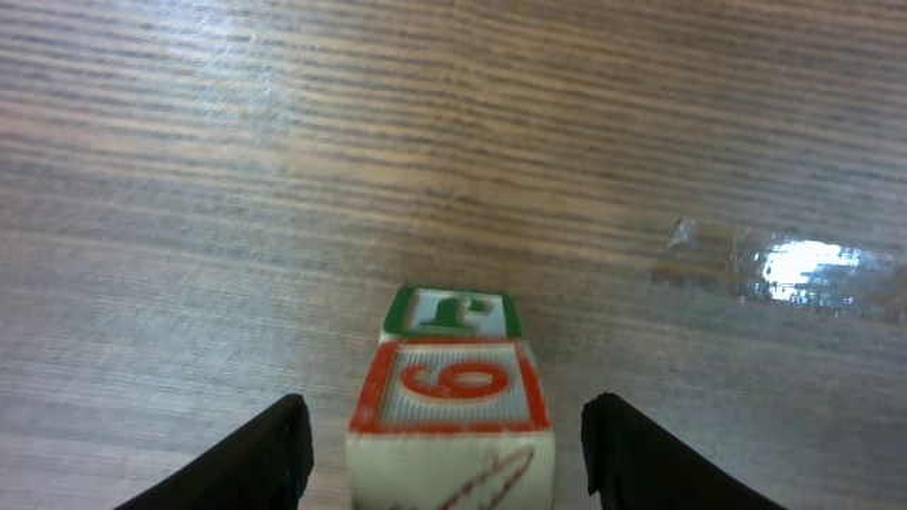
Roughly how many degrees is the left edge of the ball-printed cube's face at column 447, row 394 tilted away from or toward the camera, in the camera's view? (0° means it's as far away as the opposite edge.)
1° away from the camera
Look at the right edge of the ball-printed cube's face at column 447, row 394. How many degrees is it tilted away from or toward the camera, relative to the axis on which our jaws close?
0°
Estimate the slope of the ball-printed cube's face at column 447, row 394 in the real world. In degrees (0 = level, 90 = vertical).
87°
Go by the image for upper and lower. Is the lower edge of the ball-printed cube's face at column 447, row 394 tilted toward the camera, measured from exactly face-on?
yep
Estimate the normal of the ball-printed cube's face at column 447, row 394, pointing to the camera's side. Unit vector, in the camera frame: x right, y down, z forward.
(0.00, -0.94, -0.33)
